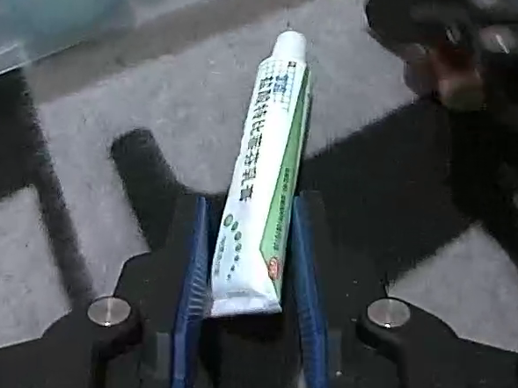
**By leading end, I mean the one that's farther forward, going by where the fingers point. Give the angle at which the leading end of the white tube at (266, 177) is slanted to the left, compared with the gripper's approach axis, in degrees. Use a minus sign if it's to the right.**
-11

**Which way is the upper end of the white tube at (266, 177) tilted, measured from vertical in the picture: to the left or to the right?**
To the right.

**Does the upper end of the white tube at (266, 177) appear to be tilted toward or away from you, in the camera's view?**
Away from me.

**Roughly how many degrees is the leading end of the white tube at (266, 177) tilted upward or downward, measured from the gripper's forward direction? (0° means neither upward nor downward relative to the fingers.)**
30 degrees upward.

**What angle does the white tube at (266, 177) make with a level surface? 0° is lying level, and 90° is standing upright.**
6 degrees.

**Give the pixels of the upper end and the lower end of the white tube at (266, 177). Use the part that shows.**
(293, 31) and (237, 322)

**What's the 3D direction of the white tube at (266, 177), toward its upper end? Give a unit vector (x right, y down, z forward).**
(0.16, -0.83, 0.53)

